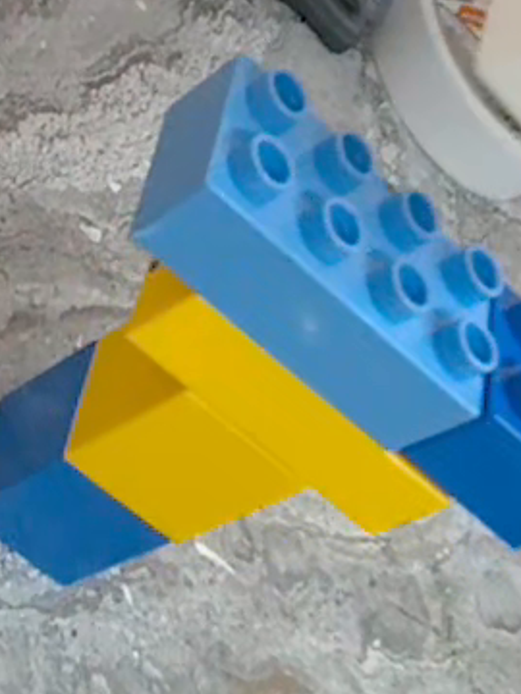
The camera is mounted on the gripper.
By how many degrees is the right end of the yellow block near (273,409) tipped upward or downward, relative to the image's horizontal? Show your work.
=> Ends: right (423,533); left (134,293)
Result: down by 40°
